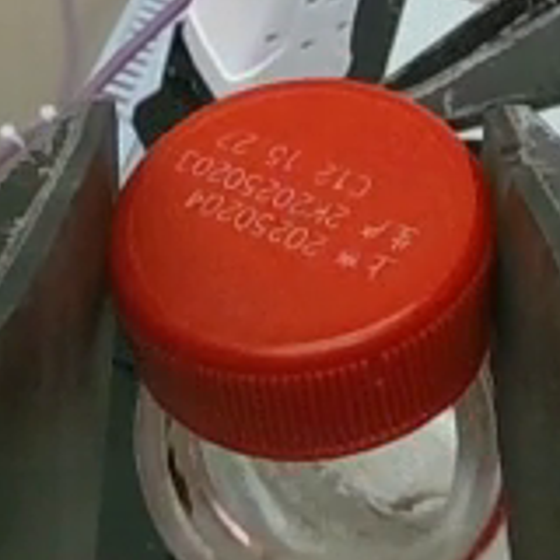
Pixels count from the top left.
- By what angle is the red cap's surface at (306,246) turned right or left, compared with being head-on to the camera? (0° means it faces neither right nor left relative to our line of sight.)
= left by 10°
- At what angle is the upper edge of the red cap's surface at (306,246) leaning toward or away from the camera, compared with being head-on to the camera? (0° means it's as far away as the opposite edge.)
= away by 38°
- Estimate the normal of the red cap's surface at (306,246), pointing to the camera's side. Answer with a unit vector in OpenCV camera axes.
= (-0.16, -0.60, -0.79)
